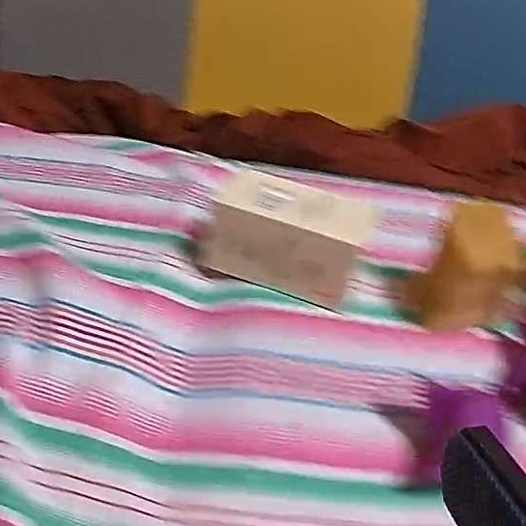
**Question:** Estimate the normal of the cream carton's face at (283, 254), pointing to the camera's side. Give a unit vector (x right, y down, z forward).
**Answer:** [-0.35, 0.50, -0.79]

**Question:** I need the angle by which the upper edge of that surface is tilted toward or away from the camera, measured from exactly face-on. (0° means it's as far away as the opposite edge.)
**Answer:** 31° toward.

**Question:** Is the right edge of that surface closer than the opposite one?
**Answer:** Yes.

